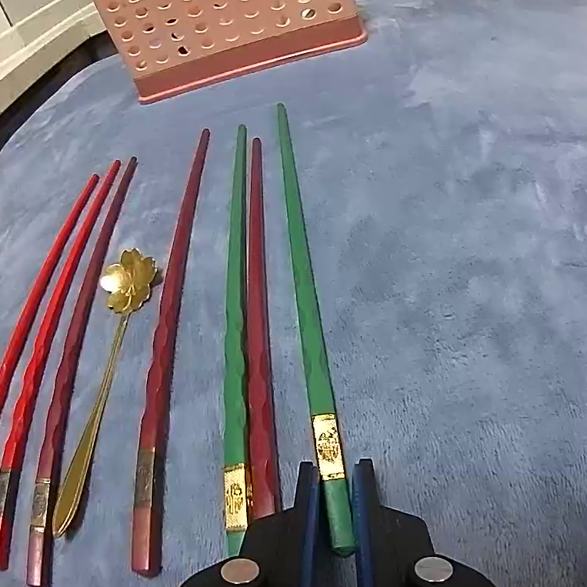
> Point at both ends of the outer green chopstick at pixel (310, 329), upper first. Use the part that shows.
(281, 104) and (344, 555)
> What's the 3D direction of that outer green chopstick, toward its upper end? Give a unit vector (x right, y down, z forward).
[-0.09, -0.73, 0.68]
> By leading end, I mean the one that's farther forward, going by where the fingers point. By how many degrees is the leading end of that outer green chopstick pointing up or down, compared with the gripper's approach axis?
41° up
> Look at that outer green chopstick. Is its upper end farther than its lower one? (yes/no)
yes
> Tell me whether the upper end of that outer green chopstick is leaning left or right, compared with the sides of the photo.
left
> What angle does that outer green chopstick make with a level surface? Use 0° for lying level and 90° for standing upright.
0°
